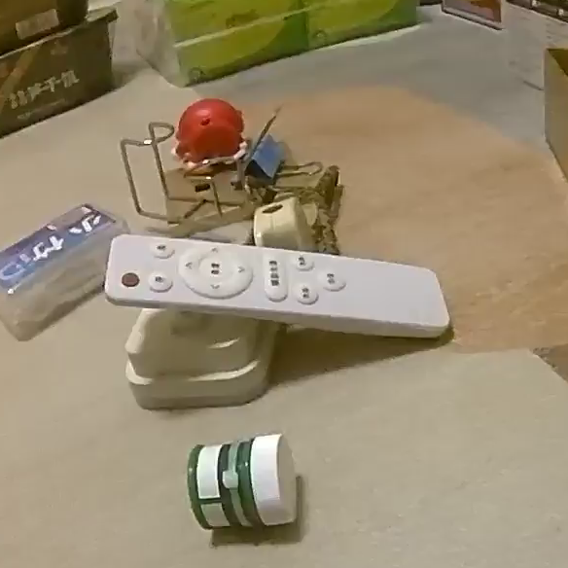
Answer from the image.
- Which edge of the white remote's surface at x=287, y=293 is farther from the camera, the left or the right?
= Right.
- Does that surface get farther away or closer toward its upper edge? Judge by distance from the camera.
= Farther away.
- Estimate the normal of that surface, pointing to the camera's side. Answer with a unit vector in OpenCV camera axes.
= [0.23, -0.66, -0.71]
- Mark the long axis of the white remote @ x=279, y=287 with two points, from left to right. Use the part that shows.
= x=107, y=263 and x=450, y=315
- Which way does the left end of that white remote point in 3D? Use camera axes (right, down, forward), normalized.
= [-0.97, -0.16, -0.17]
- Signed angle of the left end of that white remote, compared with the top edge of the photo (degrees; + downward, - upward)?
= -9
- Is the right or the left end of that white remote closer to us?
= Left.
